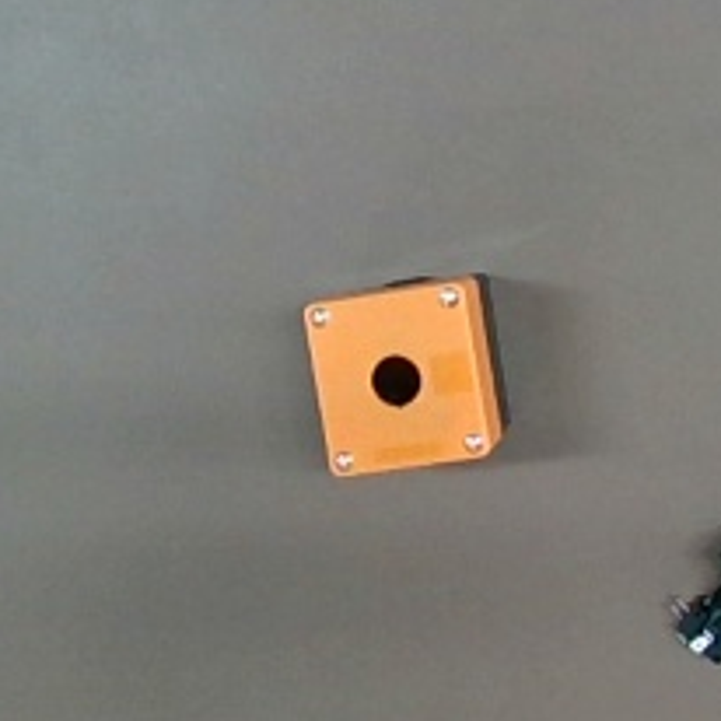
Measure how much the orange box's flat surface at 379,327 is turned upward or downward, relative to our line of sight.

7° downward.

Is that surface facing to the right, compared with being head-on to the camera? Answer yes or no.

No.

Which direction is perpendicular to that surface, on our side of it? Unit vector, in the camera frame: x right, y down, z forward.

x=-0.25, y=0.14, z=-0.96

